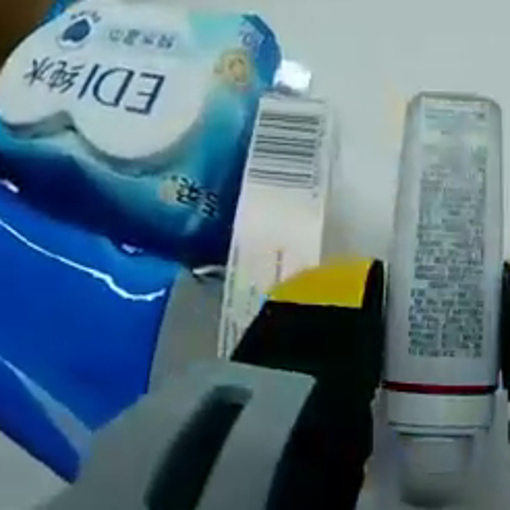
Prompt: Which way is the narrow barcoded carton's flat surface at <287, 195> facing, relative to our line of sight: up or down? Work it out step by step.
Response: Normal (right, down, forward): (-0.18, -0.24, -0.95)
Result: up

